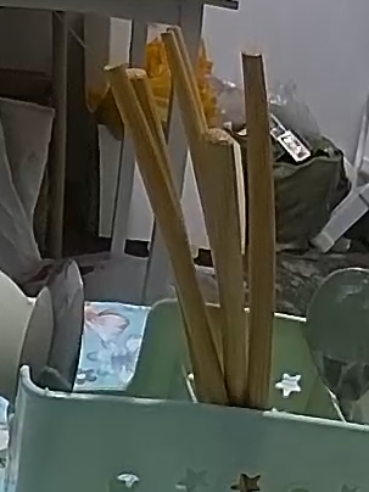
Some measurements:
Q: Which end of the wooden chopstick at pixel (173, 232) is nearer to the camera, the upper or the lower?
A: The upper end.
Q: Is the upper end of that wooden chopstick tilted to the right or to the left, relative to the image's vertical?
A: To the left.
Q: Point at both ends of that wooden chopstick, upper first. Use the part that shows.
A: (119, 62) and (213, 406)
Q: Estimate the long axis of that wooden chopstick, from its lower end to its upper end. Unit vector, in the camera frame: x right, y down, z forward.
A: [-0.20, -0.86, -0.47]
